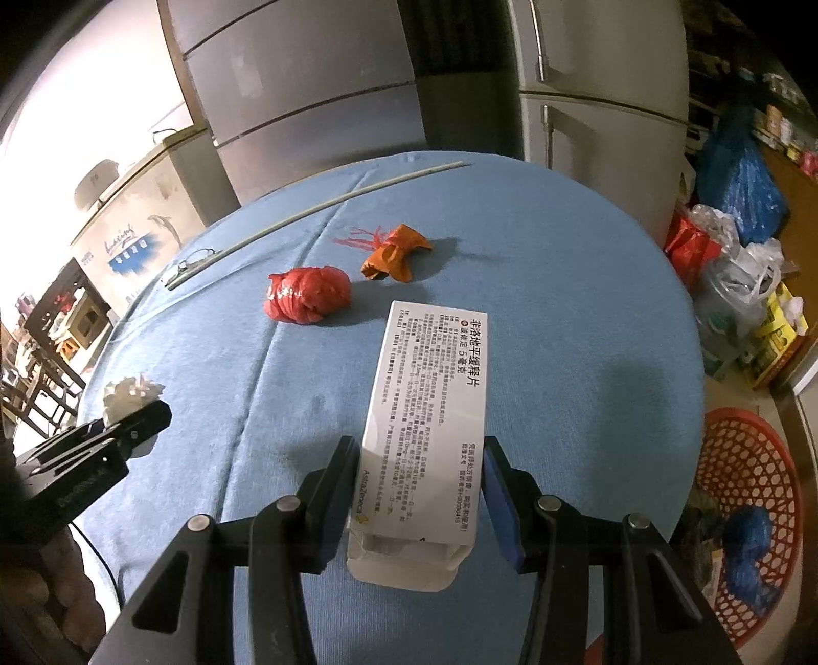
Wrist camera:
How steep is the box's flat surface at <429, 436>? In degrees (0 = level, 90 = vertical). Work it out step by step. Normal (right, down, forward): [0.00, -0.59, -0.80]
Up: [-0.19, -0.67, -0.72]
Result: 12 degrees
